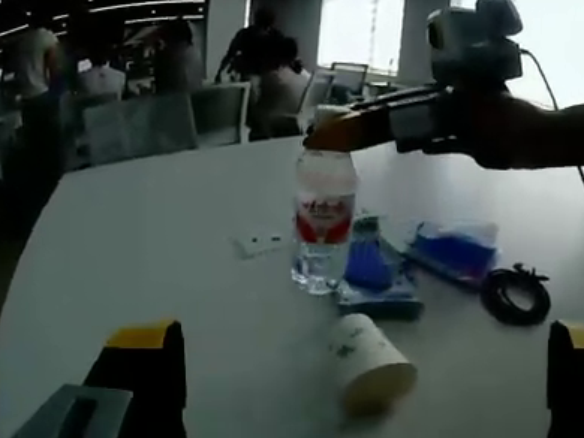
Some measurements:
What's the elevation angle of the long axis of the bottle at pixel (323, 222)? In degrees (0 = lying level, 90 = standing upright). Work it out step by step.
Ends: lower (318, 293); upper (330, 151)
Axis, upper to lower (right, down, forward): x=-0.02, y=0.81, z=0.59
Up: x=-0.05, y=-0.86, z=-0.50
Result: 83 deg
